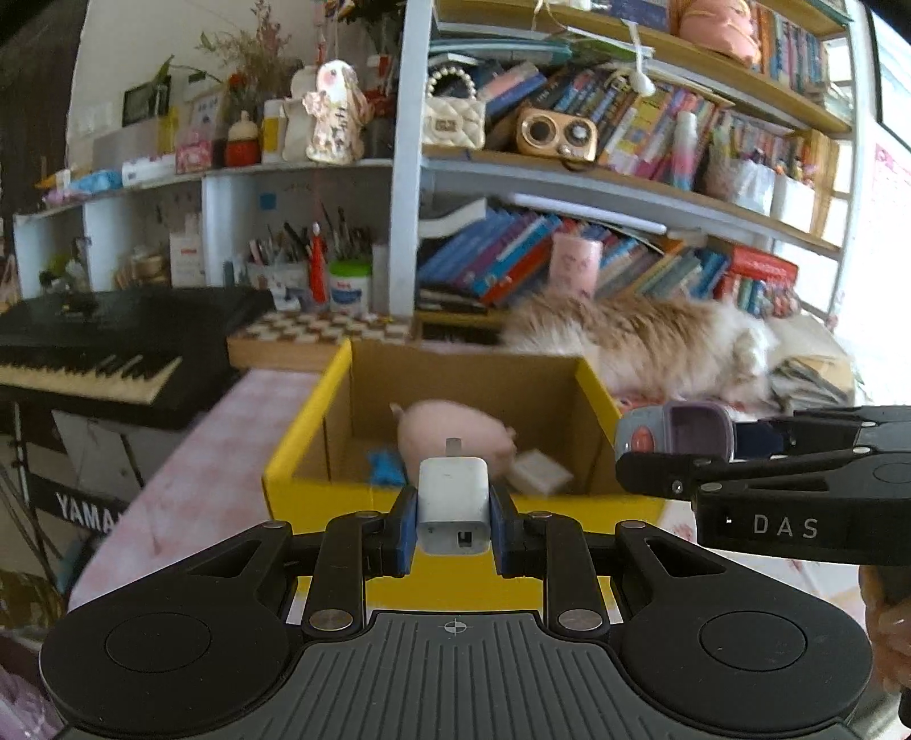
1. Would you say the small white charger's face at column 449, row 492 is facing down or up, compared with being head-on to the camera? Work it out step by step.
Normal (right, down, forward): [-0.05, -0.79, -0.62]
Result: Up
